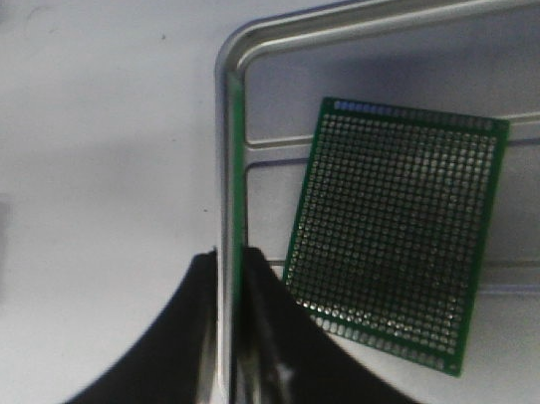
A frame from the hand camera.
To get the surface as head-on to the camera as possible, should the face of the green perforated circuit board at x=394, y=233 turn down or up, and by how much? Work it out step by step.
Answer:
Normal (right, down, forward): x=-0.31, y=-0.09, z=-0.95
Result: turn it 2 deg down
